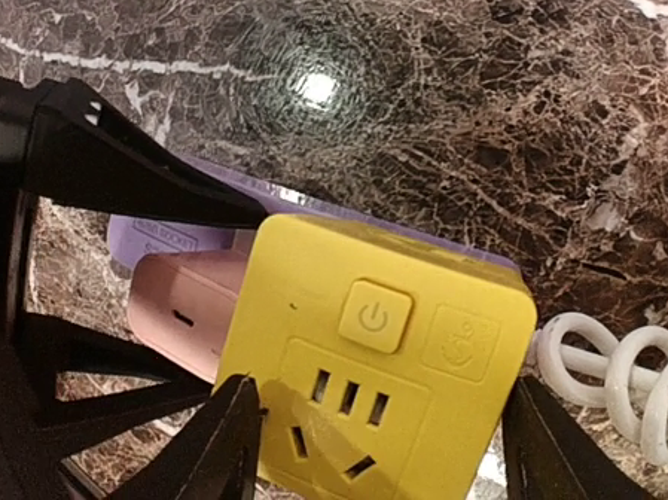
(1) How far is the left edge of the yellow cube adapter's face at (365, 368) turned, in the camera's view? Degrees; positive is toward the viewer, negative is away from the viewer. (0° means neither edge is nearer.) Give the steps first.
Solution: Normal (right, down, forward): x=-0.31, y=-0.01, z=-0.95
Result: -15
